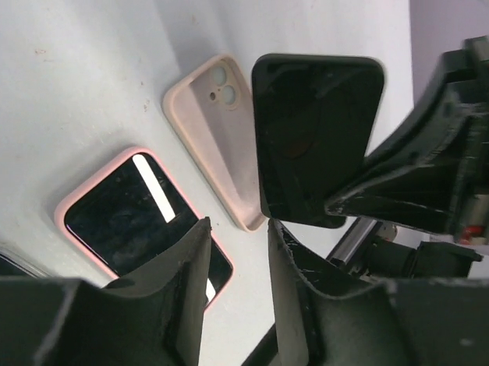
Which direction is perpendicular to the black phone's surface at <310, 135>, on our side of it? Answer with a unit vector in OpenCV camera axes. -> x=-0.19, y=0.73, z=-0.65
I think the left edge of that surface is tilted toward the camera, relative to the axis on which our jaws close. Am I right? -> Nope
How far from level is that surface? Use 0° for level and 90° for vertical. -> 64°
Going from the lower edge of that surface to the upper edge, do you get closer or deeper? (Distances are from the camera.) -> Closer
